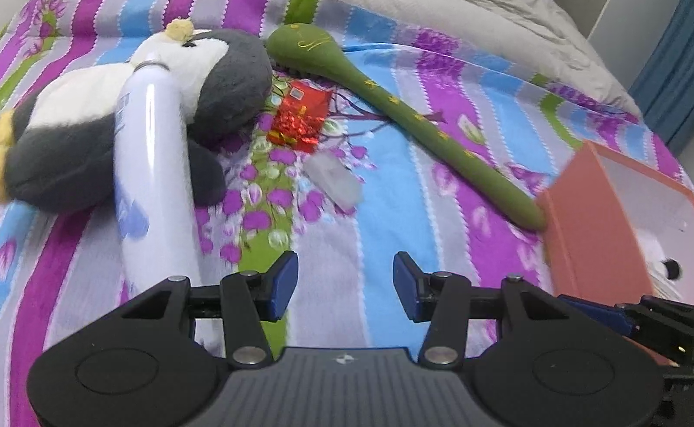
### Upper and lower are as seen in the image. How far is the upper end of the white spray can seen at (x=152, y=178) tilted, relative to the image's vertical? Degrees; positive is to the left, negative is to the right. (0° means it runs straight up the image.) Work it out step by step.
Ends: upper (x=153, y=65); lower (x=167, y=290)
Result: 3

